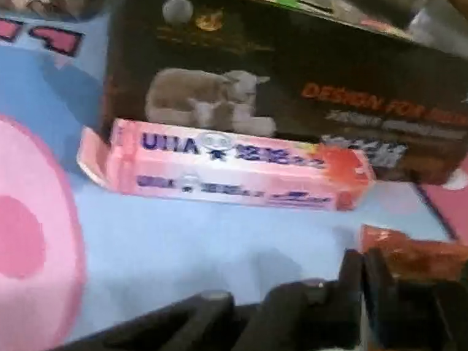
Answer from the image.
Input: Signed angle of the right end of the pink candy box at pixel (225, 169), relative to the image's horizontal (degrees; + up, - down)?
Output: -7
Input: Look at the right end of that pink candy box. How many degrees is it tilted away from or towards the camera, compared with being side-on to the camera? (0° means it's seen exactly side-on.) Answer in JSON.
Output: {"direction": "away", "degrees": 15}
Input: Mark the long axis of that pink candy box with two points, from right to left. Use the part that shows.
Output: (374, 186) and (77, 150)
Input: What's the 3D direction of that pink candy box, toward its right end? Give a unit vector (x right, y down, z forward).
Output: [0.96, 0.11, 0.25]
